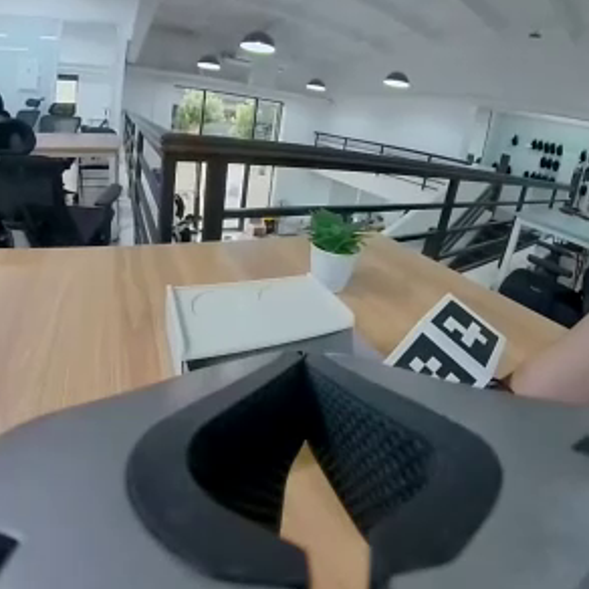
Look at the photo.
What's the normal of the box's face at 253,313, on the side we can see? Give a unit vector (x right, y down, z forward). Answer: [0.15, -0.82, -0.55]
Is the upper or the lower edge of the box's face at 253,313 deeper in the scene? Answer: upper
